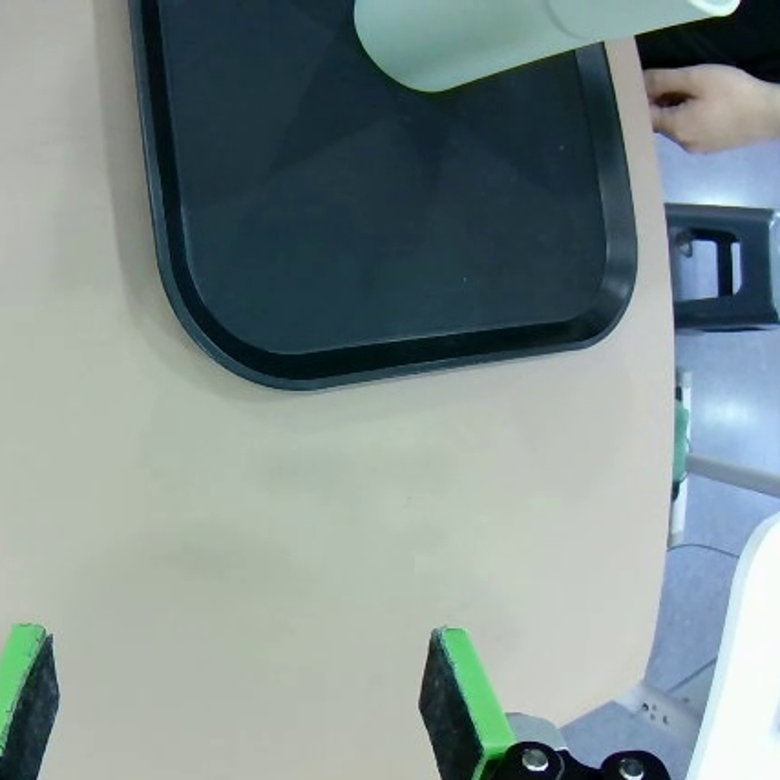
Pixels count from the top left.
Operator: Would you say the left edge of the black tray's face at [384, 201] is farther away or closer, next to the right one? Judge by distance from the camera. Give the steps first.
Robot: Normal (right, down, forward): x=0.50, y=0.10, z=-0.86
Result: Closer
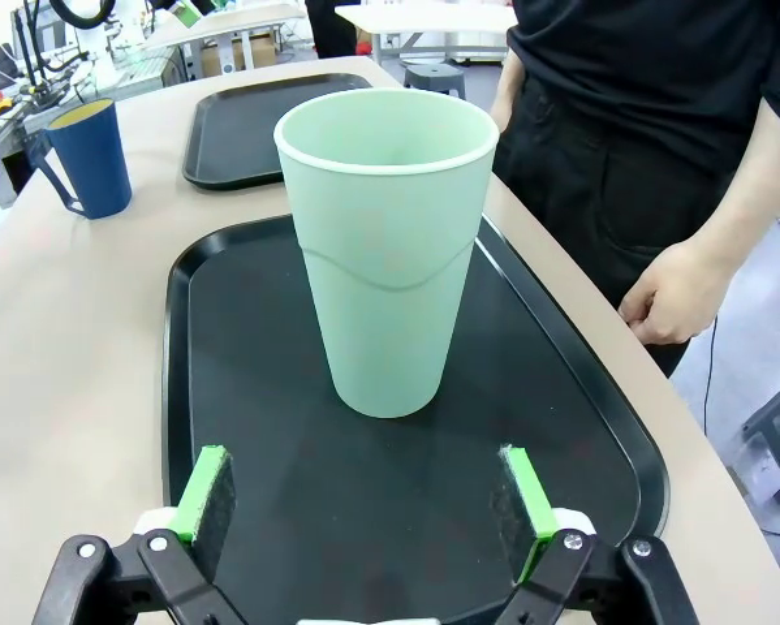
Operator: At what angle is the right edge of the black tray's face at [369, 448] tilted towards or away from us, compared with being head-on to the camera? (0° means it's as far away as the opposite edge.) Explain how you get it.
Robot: Normal (right, down, forward): x=0.00, y=-0.71, z=-0.71
Result: 2° towards
